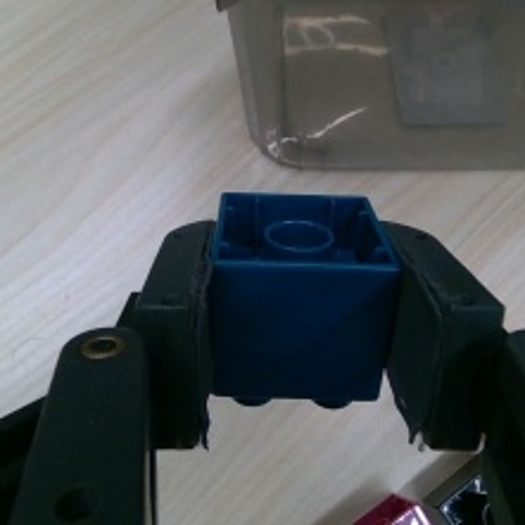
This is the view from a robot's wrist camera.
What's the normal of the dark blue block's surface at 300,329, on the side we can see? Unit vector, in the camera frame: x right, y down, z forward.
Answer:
x=0.02, y=0.34, z=-0.94
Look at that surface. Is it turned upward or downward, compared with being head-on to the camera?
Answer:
Down
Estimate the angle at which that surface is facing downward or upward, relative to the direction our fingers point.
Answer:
0°
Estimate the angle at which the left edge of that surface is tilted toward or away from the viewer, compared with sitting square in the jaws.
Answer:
0°
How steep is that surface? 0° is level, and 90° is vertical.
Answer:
39°
